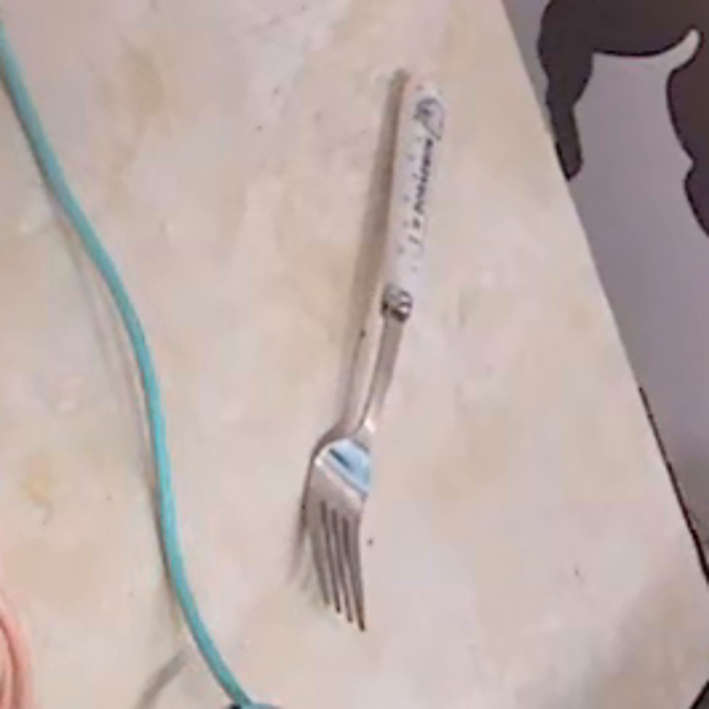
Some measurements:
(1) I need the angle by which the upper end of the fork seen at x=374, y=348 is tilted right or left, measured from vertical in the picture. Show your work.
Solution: Ends: upper x=435, y=80; lower x=313, y=615
Result: Right by 13°.
